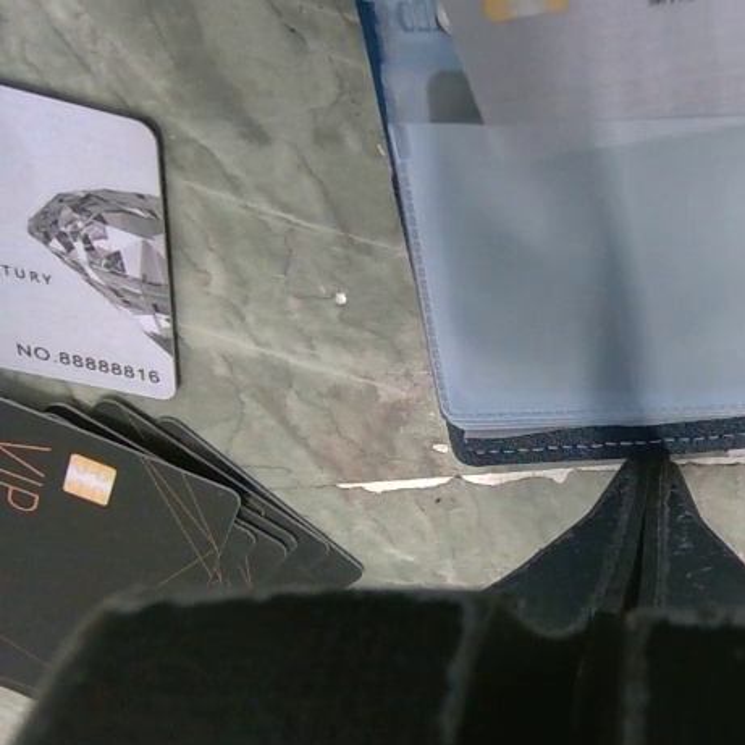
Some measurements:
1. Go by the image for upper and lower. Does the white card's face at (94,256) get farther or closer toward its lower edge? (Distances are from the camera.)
farther
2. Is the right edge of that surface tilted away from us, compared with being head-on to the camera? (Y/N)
N
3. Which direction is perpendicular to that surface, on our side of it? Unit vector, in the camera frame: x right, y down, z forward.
(-0.35, 0.46, -0.82)
